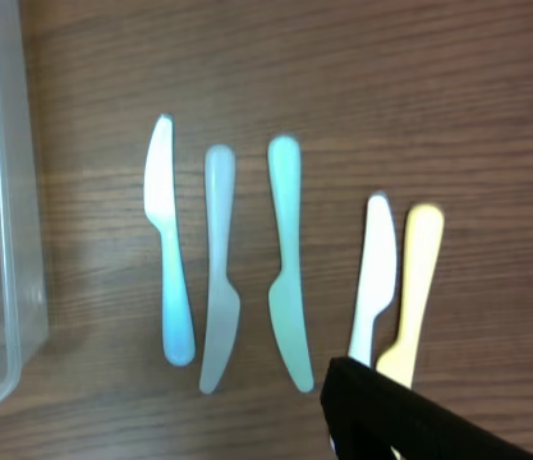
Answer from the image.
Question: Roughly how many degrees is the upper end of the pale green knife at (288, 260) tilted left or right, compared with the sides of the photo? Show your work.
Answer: Ends: upper (285, 135); lower (291, 390)
Result: left by 1 degree

